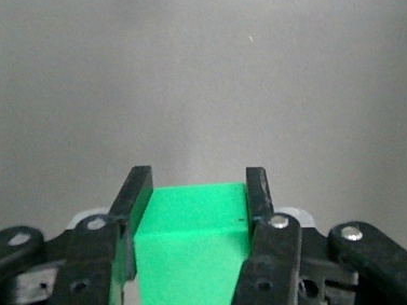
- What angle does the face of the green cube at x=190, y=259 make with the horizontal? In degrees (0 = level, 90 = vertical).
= 7°
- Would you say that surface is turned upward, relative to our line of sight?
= No
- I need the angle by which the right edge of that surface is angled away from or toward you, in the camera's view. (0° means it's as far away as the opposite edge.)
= Toward me by 2°
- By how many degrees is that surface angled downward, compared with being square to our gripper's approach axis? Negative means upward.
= 2
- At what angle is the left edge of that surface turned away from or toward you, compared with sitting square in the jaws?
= Toward me by 3°
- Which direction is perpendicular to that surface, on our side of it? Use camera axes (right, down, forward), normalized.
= x=-0.01, y=0.35, z=-0.94
